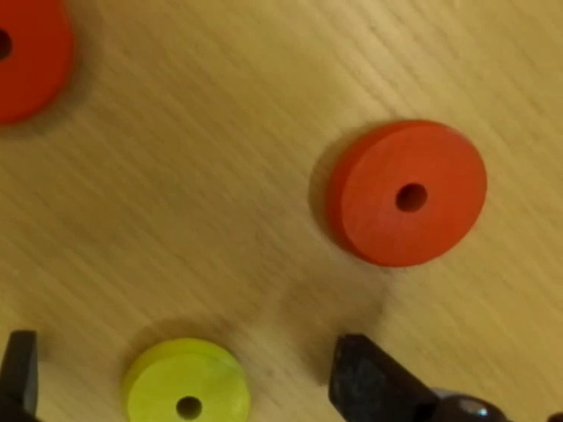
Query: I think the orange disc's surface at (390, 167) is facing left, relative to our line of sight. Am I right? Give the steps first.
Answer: Normal (right, down, forward): [0.27, 0.19, -0.94]
Result: no
